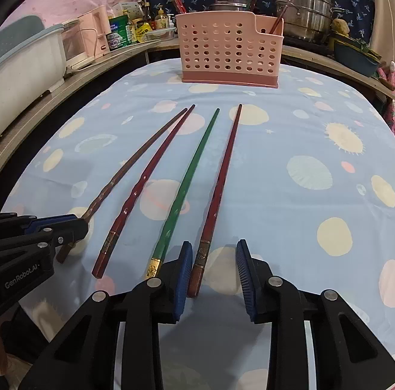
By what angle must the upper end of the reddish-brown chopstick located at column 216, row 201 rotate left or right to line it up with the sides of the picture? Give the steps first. Ends: upper column 240, row 104; lower column 191, row 297
Result: turn it 14° left
